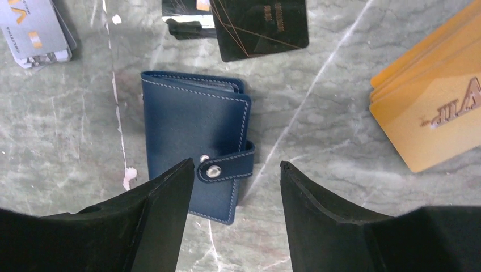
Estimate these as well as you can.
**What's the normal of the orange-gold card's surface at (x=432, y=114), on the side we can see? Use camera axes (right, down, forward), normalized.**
(-0.26, 0.37, -0.89)

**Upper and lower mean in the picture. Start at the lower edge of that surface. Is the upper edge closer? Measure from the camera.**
yes

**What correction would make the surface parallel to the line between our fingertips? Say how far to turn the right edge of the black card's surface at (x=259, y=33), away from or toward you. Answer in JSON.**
{"turn": "away", "degrees": 8}

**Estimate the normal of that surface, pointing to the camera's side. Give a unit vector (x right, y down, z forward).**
(-0.16, 0.37, -0.92)

